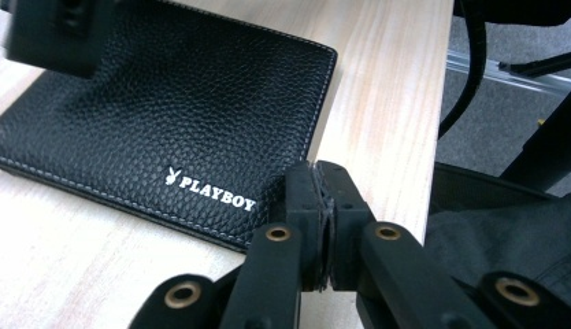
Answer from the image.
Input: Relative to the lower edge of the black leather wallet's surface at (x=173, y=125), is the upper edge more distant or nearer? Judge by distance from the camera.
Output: more distant
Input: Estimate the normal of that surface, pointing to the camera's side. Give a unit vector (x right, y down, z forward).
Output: [0.06, -0.46, -0.89]
